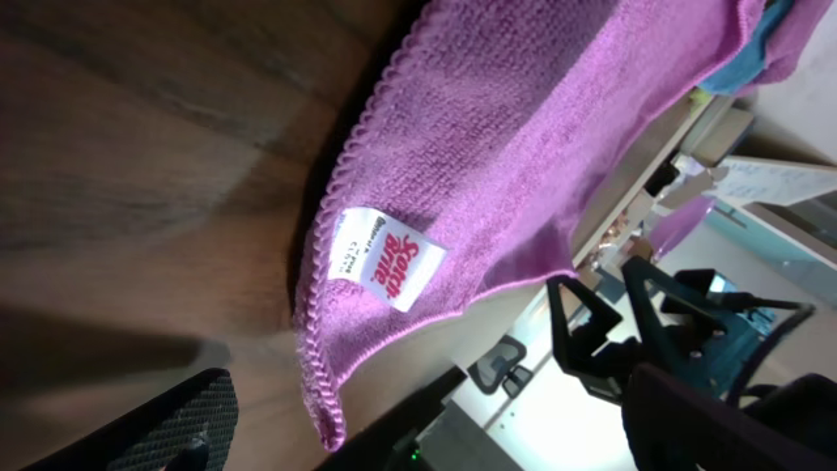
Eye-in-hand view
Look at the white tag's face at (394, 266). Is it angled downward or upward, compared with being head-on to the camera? downward
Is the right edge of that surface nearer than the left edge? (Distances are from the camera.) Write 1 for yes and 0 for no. 1
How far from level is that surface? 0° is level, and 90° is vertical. 62°
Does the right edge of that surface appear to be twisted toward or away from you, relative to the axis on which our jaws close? toward me
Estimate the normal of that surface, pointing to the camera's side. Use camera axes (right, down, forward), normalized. x=-0.16, y=0.42, z=-0.89
